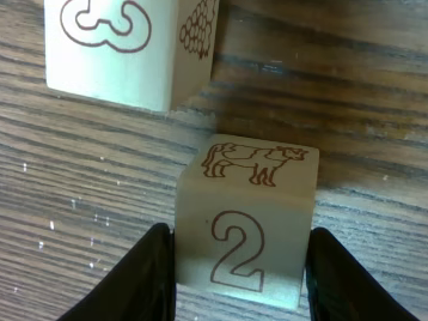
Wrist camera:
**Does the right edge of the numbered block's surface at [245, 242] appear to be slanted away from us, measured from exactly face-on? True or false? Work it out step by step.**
Normal (right, down, forward): (-0.24, 0.31, -0.92)
Result: false

